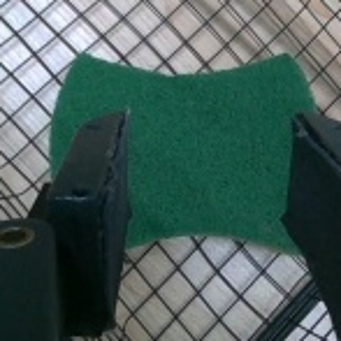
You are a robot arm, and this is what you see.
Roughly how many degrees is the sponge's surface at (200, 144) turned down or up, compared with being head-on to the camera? up by 9°
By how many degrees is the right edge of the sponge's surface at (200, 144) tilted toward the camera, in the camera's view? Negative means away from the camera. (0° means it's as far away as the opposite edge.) -8
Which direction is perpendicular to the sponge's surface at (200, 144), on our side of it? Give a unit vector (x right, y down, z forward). (0.08, -0.10, -0.99)
